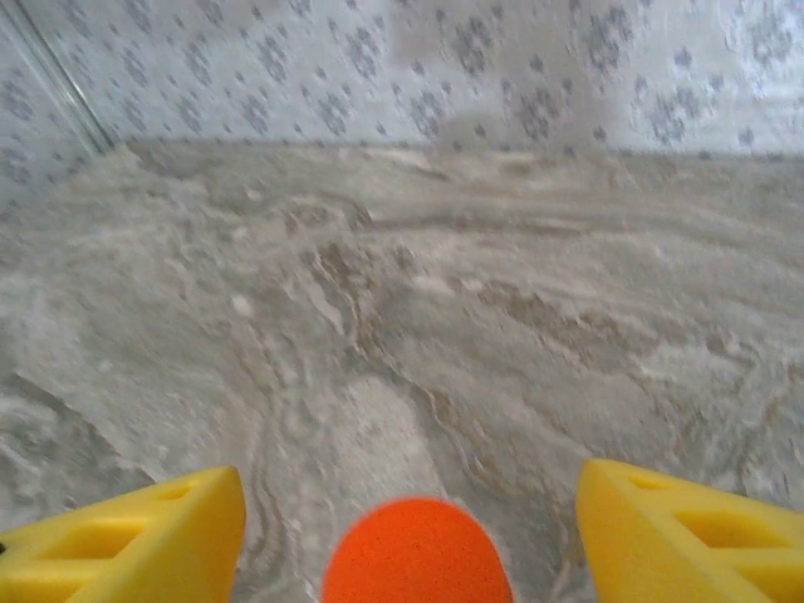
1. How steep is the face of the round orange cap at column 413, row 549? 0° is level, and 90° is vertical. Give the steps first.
Normal (right, down, forward): (-0.14, -0.80, -0.59)
Up: (-0.19, -0.70, -0.68)
Result: 8°
